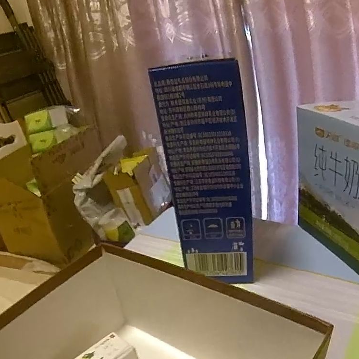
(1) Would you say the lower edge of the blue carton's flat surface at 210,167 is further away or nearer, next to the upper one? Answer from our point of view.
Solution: Further away
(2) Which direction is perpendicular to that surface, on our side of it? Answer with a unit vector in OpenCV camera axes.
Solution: x=-0.10, y=0.38, z=-0.92
